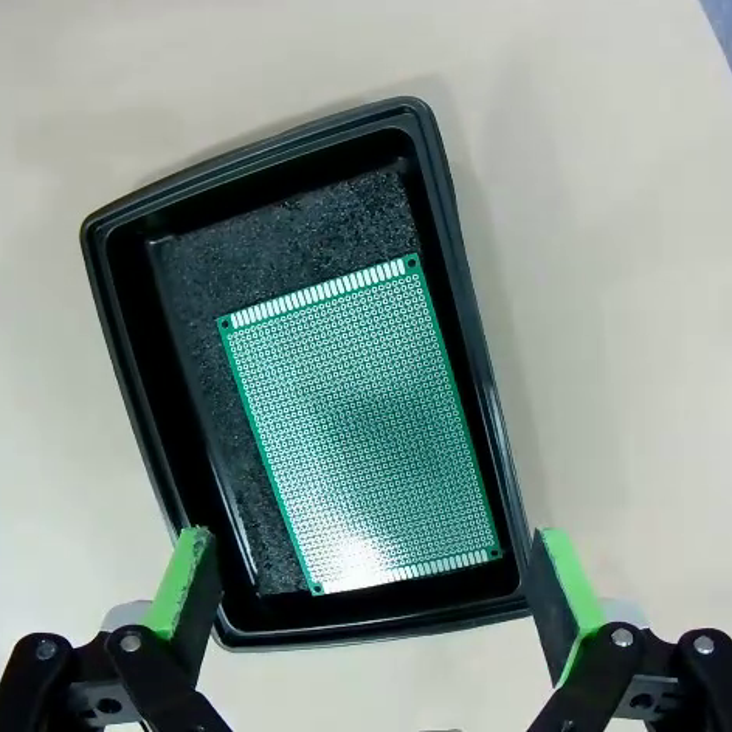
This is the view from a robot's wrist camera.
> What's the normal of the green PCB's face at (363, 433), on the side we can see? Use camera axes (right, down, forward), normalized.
(-0.17, 0.16, -0.97)
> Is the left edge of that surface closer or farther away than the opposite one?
Farther away.
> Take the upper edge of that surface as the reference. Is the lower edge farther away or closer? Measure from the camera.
Farther away.
